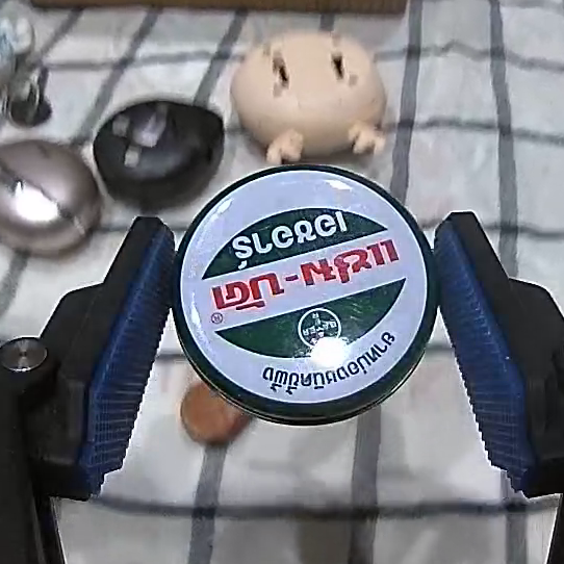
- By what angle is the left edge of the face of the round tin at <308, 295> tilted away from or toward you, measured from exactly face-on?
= Away by 1 deg
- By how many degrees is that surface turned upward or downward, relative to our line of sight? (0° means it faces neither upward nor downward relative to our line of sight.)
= Up by 17 deg
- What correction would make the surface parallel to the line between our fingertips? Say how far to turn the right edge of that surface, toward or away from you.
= Turn it away from me by 1 deg
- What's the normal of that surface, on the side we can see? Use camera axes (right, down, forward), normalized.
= (-0.05, -0.32, -0.95)
